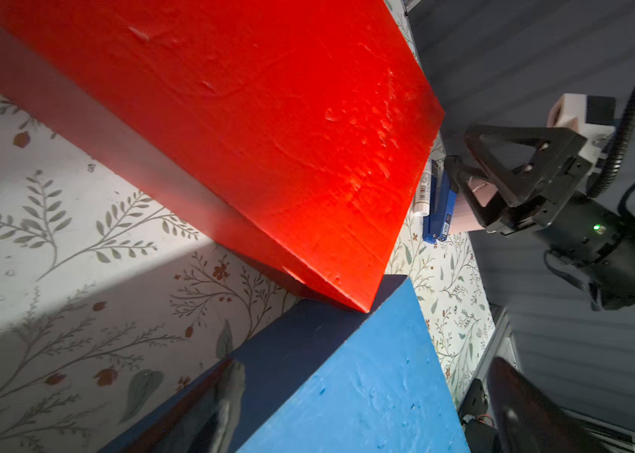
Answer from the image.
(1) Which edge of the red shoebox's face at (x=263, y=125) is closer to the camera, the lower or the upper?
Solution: lower
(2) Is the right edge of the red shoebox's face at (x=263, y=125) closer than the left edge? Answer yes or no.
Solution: no
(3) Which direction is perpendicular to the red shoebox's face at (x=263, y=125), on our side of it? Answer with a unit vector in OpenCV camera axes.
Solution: [0.54, -0.11, -0.84]
